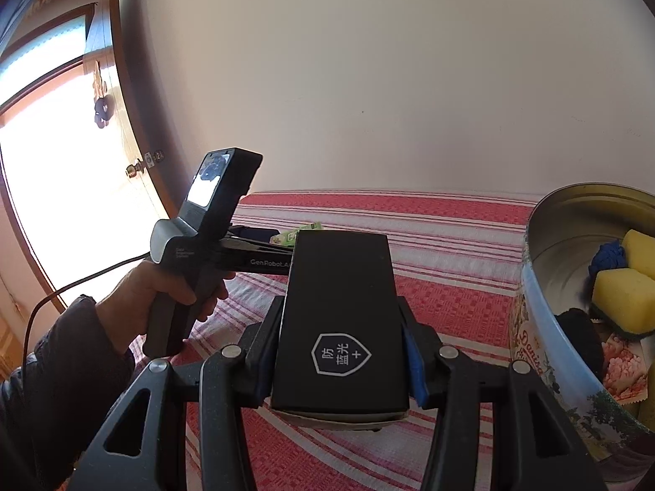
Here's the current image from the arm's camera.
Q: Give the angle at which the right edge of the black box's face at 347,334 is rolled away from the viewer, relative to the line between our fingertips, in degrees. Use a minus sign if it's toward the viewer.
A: 5
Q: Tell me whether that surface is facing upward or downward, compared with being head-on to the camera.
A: up
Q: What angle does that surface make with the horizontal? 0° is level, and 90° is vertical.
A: 23 degrees
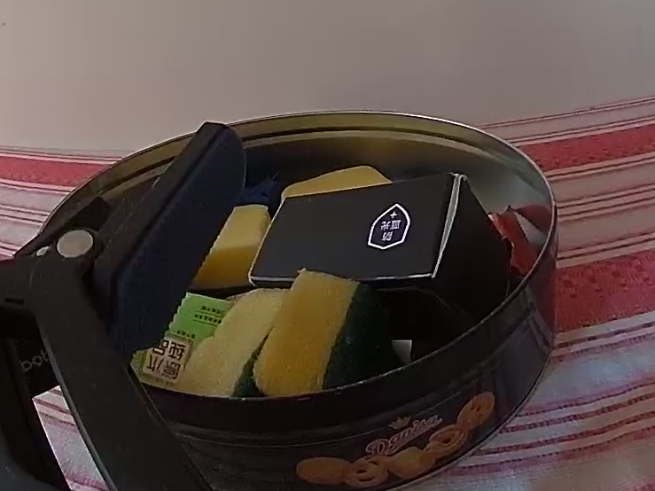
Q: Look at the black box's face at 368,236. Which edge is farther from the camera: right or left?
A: left
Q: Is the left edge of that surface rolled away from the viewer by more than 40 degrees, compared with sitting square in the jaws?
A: no
